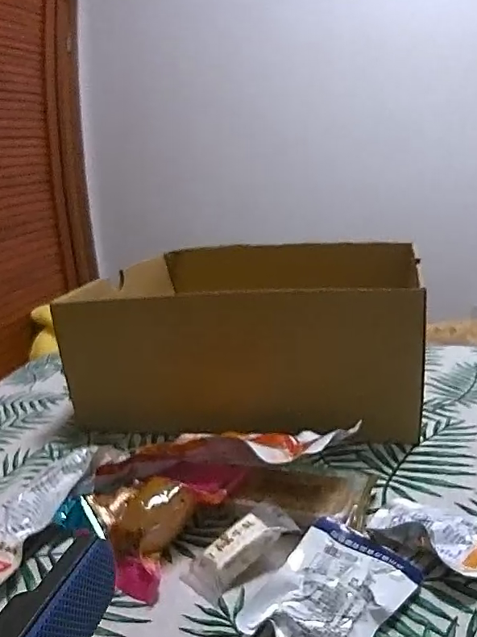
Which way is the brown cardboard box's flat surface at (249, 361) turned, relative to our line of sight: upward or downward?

Down

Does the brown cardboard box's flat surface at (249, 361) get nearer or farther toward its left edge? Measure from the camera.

Farther

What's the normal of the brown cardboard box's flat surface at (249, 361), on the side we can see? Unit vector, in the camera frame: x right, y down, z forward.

x=-0.28, y=0.34, z=-0.90

